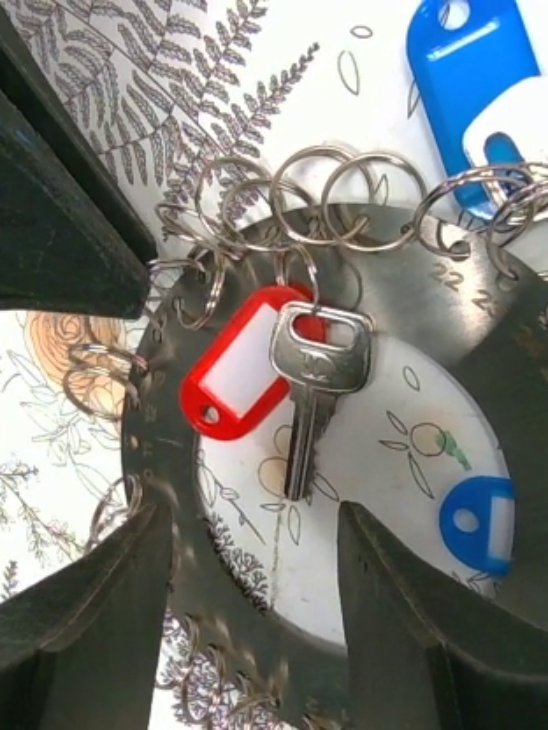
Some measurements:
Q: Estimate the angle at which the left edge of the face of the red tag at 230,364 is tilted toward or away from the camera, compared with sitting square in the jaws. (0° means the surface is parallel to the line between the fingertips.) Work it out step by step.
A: Normal (right, down, forward): x=-0.16, y=0.36, z=-0.92
Line between the fingertips: x=1.00, y=0.00, z=0.02
Result: Away by 10 degrees
